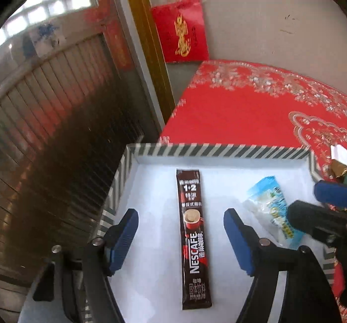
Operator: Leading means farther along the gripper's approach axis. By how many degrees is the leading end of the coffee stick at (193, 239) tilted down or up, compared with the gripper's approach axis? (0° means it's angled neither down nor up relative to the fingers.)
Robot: 42° up
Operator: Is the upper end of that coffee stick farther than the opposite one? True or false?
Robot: true
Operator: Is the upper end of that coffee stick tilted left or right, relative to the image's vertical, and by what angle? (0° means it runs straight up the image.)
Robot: 3° left
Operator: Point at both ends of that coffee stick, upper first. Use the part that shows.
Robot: (188, 168) and (197, 309)
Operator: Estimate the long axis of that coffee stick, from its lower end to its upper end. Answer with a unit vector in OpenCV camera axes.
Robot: [-0.01, -0.80, 0.59]
